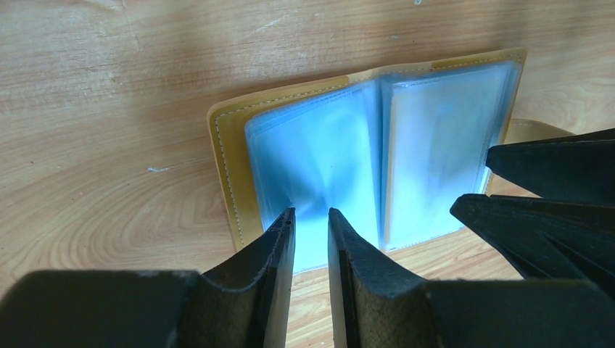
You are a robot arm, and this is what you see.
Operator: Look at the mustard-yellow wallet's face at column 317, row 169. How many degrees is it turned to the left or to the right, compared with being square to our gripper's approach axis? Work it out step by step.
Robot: Normal (right, down, forward): [0.30, 0.45, -0.84]
Fingers: [0.02, -0.77, 0.64]
Result: 19 degrees to the right.
